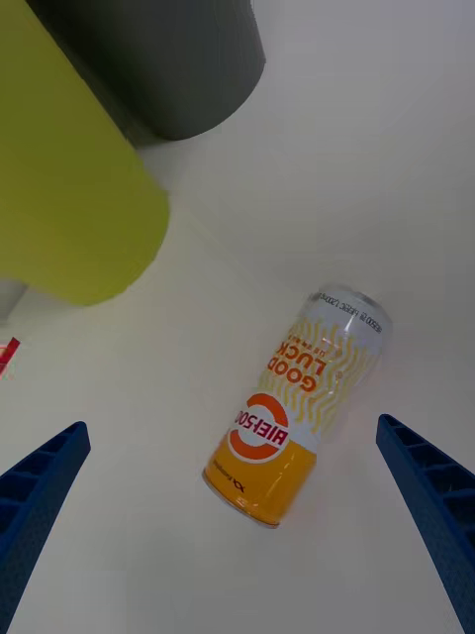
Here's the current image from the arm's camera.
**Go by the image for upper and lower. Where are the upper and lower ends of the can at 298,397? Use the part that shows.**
354,290 and 238,510

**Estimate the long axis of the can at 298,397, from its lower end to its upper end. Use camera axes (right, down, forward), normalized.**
x=0.49, y=-0.86, z=0.14

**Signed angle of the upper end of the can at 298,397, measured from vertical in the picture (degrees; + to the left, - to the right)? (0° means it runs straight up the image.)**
-28

